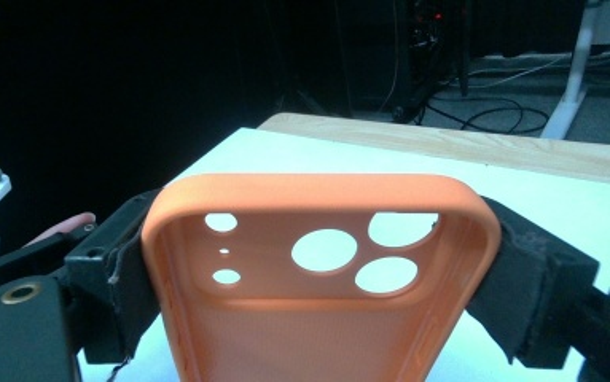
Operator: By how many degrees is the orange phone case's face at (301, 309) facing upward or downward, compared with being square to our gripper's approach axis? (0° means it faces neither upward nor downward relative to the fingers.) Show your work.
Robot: Normal (right, down, forward): (0.07, 0.47, -0.88)
Fingers: (-0.10, -0.30, 0.95)
Result: 11° down
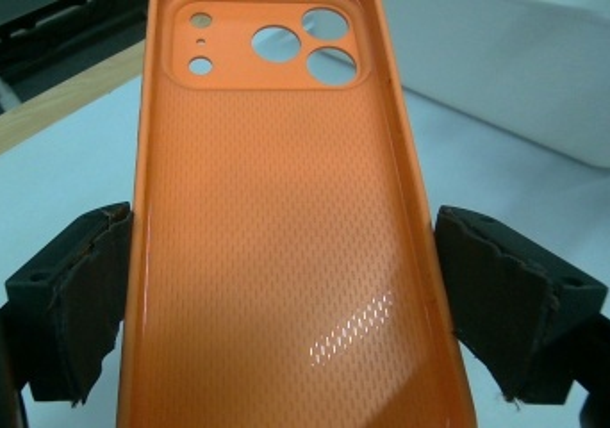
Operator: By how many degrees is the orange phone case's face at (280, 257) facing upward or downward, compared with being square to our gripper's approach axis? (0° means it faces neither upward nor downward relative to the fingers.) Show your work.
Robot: Normal (right, down, forward): (0.17, -0.35, -0.92)
Fingers: (-0.14, -0.32, 0.94)
Result: 39° up
